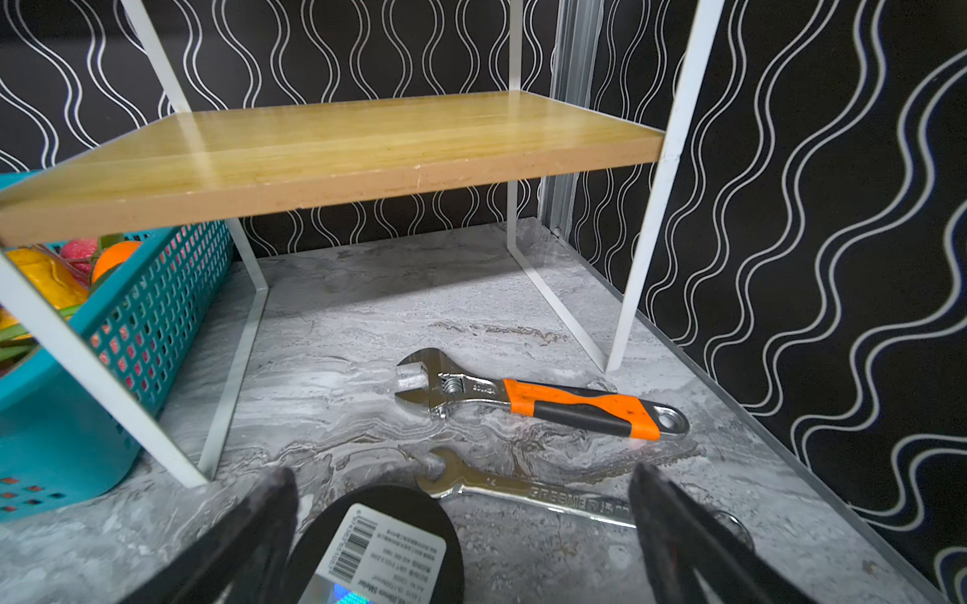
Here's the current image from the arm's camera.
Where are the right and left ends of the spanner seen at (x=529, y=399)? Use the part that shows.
(x=688, y=429) and (x=396, y=374)
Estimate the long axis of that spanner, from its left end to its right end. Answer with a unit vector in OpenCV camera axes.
[0.98, 0.12, -0.16]
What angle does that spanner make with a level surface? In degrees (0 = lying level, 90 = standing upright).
1 deg
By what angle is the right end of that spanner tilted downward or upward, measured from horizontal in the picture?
downward by 11 deg
